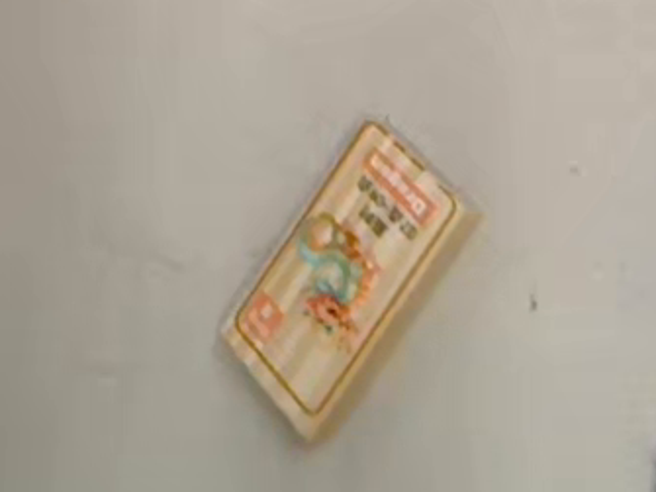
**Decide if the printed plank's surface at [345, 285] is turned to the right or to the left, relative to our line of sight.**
To the left

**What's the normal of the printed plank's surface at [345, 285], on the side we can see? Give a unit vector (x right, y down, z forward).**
[-0.38, -0.03, -0.93]

